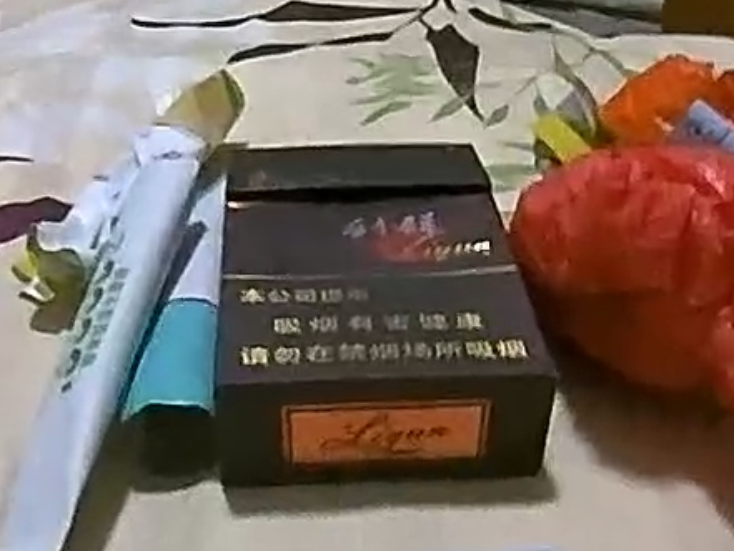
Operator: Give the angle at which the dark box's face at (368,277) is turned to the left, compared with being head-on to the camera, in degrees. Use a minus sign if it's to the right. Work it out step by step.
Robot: Normal (right, down, forward): [0.01, -0.84, -0.54]
Result: -1
